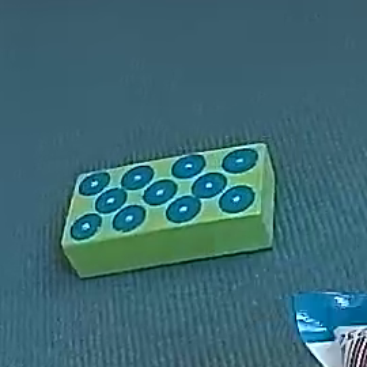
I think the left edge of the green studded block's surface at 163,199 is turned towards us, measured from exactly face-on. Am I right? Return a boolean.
false

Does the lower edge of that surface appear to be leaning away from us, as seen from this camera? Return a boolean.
false

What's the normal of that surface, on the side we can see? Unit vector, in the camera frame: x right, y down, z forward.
(-0.30, -0.70, -0.65)

